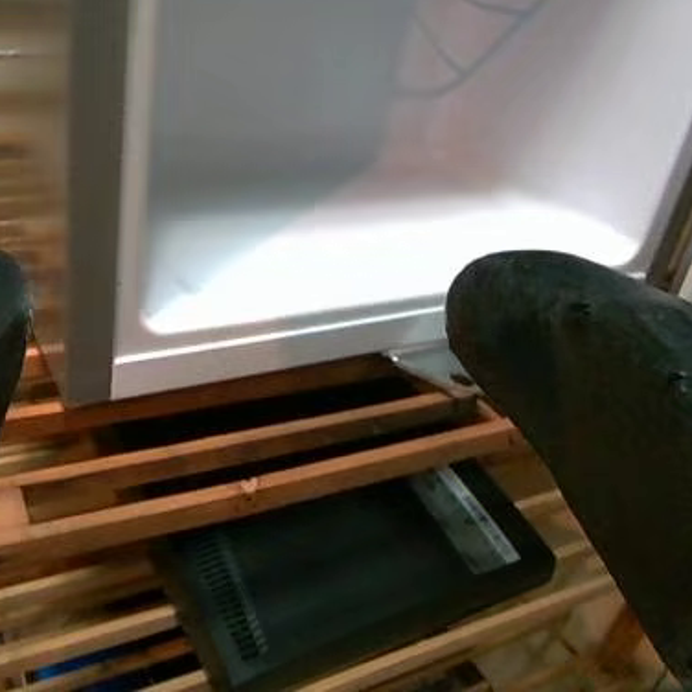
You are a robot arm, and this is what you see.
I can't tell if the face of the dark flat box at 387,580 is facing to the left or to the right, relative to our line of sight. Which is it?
To the right

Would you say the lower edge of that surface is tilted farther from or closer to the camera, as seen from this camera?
Closer to the camera

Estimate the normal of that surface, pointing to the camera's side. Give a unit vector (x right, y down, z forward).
(0.25, -0.77, -0.59)

